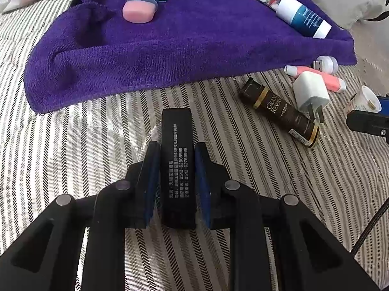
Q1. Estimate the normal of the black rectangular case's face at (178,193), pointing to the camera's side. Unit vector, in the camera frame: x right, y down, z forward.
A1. (0.15, -0.22, -0.96)

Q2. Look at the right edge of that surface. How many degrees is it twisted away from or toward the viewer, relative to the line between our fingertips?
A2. 3° away

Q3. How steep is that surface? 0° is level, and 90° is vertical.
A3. 7°

